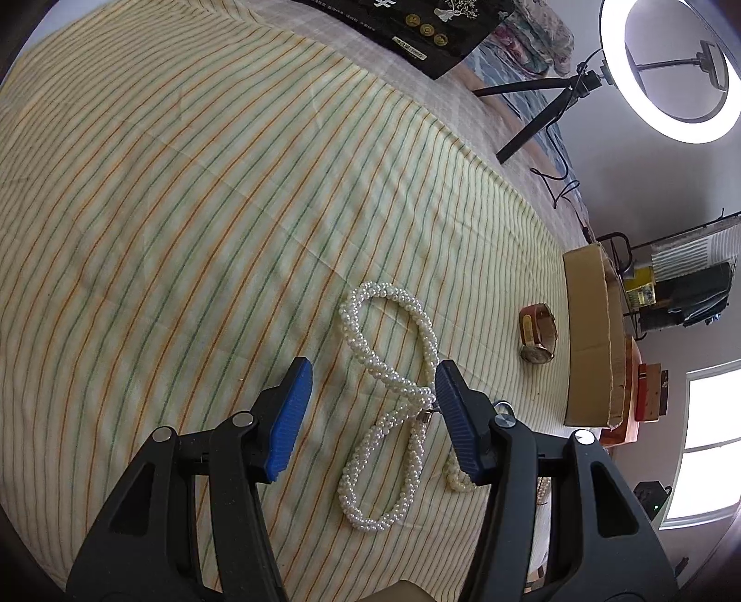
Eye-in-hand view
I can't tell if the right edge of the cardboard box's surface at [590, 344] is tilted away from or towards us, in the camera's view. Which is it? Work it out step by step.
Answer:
Normal (right, down, forward): [-0.89, -0.25, -0.37]
Result: Towards
